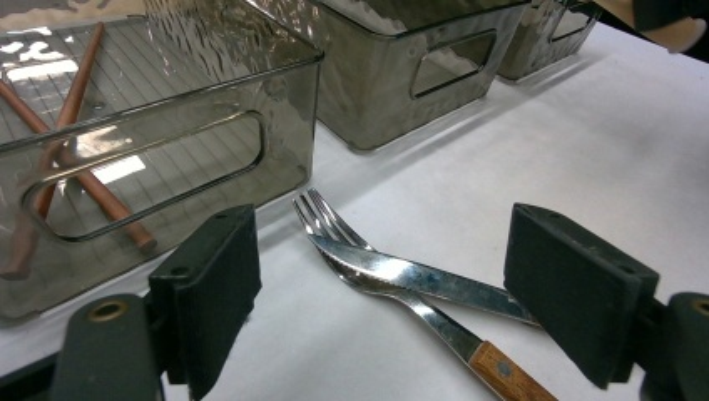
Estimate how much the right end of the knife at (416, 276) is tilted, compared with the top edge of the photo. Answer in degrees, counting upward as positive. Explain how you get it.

Ends: right (539, 314); left (307, 243)
Result: -17

